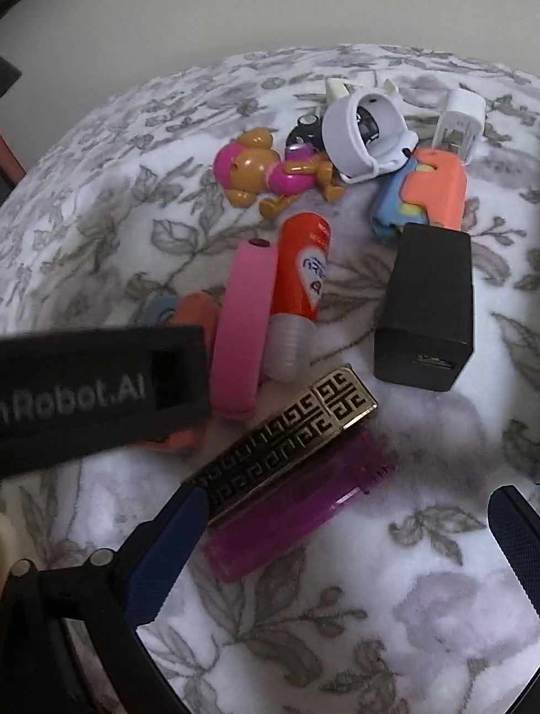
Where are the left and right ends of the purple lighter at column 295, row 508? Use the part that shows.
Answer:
column 211, row 569 and column 377, row 442
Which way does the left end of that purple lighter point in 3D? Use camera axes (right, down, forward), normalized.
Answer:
x=-0.78, y=0.63, z=0.03
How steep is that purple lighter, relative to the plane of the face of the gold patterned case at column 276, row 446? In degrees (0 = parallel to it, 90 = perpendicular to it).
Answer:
1 deg.
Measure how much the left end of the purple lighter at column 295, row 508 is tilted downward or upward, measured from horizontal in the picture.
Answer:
Down by 37 deg.
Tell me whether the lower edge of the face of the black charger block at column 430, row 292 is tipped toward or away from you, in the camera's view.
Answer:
Toward.
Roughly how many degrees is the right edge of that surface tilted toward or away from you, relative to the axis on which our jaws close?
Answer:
Toward by 2 deg.
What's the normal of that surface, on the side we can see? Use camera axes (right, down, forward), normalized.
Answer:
x=-0.23, y=-0.44, z=-0.87
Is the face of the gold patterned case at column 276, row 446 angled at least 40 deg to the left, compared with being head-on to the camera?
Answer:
No.
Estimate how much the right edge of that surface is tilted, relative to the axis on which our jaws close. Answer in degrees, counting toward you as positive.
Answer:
7
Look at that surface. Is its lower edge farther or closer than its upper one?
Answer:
Closer.
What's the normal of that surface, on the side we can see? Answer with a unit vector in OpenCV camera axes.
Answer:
x=-0.31, y=-0.38, z=-0.87
